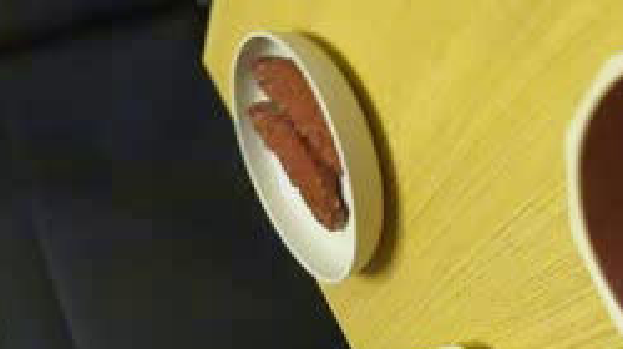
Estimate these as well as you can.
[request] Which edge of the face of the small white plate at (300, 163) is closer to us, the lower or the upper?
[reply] upper
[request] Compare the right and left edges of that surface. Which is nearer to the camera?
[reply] right
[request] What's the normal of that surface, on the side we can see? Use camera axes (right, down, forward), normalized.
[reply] [-0.90, 0.24, -0.35]
